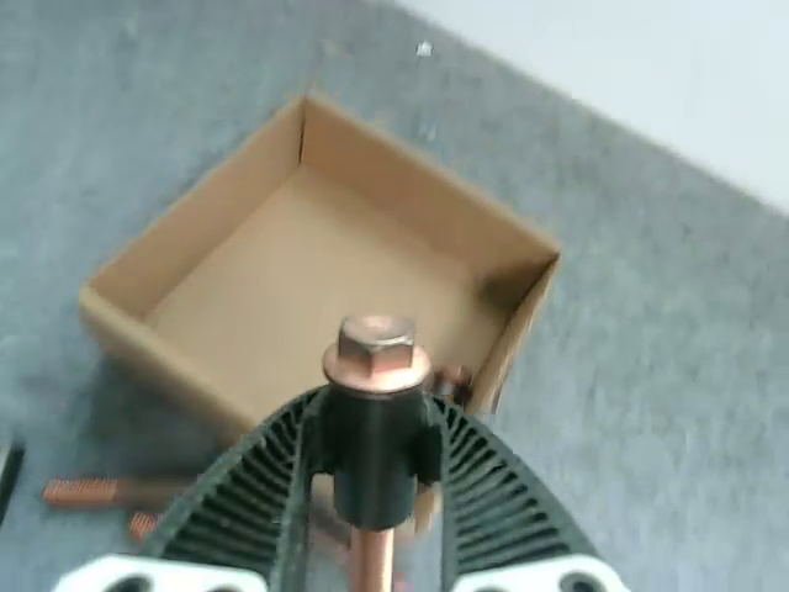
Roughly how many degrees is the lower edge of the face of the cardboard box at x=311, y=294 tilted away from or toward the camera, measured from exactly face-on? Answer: Toward the camera by 29°.
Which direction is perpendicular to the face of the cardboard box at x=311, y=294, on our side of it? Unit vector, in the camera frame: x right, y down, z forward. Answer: (0.20, -0.48, -0.86)
